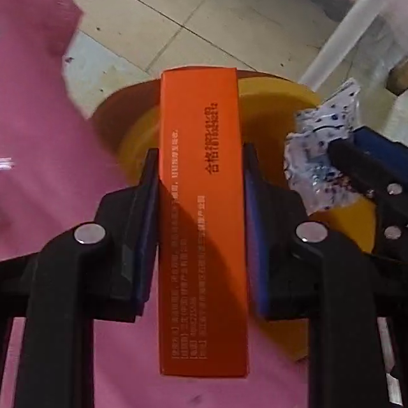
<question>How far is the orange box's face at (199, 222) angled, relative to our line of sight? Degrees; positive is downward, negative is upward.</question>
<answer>-7</answer>
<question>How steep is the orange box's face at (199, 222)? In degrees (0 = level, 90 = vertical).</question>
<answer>12 degrees</answer>
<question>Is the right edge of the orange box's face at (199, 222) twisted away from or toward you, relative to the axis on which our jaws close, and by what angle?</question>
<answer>toward by 2 degrees</answer>
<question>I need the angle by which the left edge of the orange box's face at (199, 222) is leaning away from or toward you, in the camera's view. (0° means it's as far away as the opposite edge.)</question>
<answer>away by 2 degrees</answer>
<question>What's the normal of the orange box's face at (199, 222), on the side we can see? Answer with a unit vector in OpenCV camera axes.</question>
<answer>[-0.02, -0.17, -0.98]</answer>
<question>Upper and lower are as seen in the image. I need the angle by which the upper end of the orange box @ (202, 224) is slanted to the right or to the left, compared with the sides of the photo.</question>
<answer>left by 1 degree</answer>
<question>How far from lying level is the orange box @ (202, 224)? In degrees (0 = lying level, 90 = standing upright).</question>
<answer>0 degrees</answer>
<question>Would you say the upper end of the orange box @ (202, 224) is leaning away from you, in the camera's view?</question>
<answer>yes</answer>
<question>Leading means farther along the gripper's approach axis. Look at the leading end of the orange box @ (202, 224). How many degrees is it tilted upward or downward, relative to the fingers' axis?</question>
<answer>up by 44 degrees</answer>
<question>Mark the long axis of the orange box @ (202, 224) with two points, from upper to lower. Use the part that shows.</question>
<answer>(200, 67) and (204, 378)</answer>
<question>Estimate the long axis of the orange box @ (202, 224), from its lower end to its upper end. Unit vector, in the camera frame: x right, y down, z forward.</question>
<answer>[-0.01, -0.99, 0.17]</answer>
